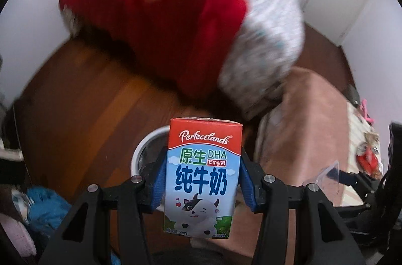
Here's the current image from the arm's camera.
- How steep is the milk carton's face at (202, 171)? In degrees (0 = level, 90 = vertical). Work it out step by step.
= Normal (right, down, forward): [-0.01, -0.13, -0.99]
Up: [0.13, -0.32, -0.94]
Result: 14°
